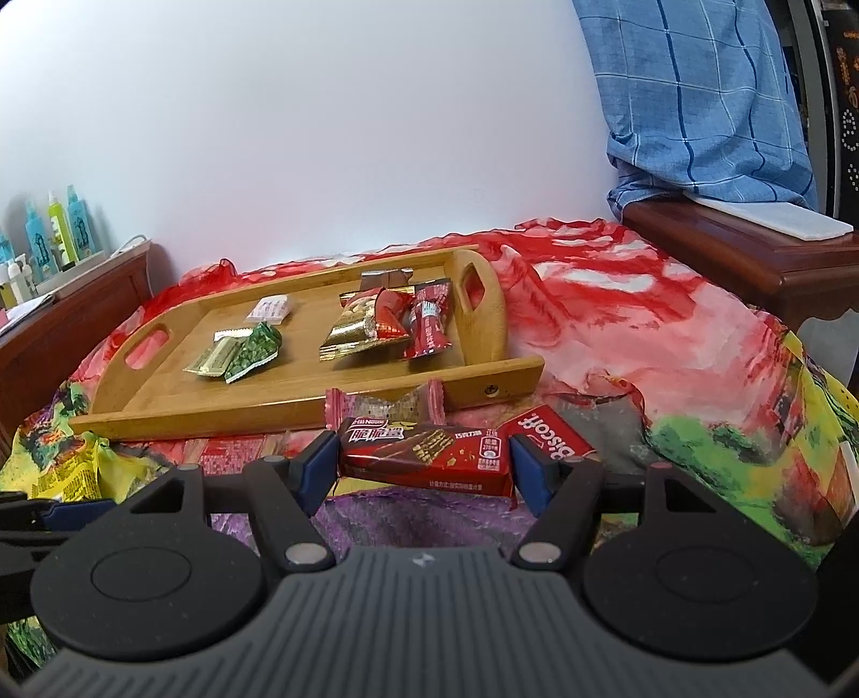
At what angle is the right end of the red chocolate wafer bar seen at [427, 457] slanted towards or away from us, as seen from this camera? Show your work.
Ends: right [518, 465]; left [336, 444]
Axis, left to right (right, down, forward): (0.99, 0.09, -0.13)
Result: 6° towards
